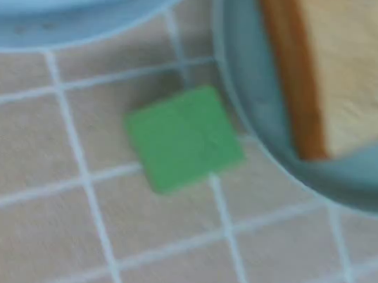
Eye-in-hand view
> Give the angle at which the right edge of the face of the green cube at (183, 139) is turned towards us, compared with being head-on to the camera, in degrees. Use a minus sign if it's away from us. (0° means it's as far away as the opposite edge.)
-6
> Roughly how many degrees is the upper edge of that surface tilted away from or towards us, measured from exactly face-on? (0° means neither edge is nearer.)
towards by 2 degrees
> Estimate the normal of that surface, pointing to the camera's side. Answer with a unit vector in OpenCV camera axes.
(0.11, 0.04, -0.99)
